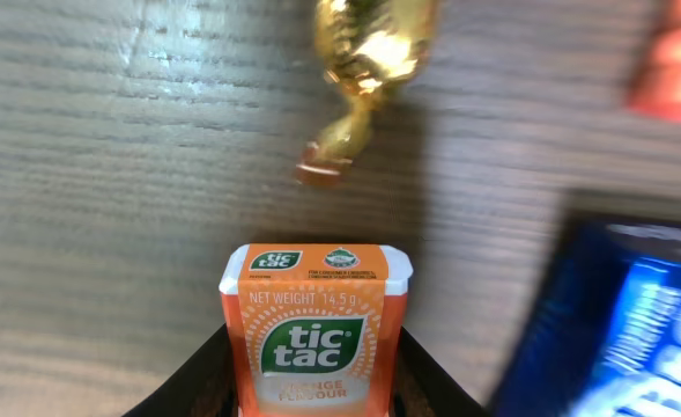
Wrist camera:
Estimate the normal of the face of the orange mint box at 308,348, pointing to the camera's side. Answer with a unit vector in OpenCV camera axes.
x=0.07, y=0.37, z=-0.93

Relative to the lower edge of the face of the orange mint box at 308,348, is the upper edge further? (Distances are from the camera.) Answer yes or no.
no

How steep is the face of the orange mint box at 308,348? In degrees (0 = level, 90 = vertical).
2 degrees

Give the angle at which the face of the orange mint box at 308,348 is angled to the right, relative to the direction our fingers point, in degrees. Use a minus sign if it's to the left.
3

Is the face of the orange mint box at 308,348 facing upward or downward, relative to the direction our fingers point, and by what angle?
up by 5 degrees

